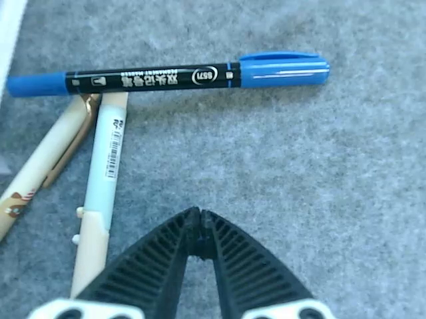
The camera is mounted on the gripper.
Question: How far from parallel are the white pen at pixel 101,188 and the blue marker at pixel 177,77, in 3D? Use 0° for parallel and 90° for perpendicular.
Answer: 79 deg

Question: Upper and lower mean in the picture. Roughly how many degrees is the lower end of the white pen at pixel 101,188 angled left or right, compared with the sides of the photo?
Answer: left by 8 deg

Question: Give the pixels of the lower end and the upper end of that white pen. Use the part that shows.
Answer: 84,297 and 115,90

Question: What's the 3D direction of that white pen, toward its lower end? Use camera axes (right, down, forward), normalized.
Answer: (-0.10, 0.99, -0.13)

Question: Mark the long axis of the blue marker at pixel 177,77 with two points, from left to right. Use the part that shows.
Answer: 7,89 and 329,66

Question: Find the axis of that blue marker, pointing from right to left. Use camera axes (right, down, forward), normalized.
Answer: (-1.00, 0.09, -0.03)

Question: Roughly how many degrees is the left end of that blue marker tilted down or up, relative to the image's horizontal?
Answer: down by 4 deg

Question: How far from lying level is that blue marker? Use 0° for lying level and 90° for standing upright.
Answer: 6 deg

